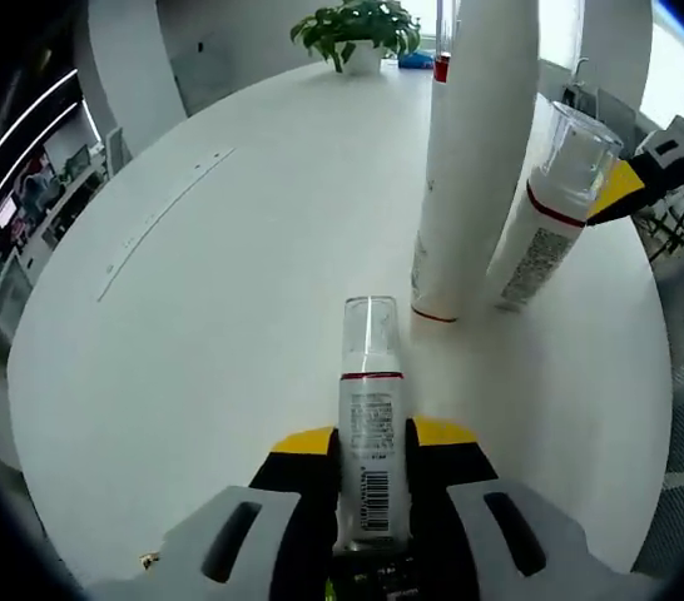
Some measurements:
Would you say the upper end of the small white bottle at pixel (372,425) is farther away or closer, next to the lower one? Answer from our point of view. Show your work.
Ends: upper (365,297); lower (380,550)
Axis, lower to upper (right, down, forward): x=0.01, y=-0.83, z=0.57
Result: Farther away.
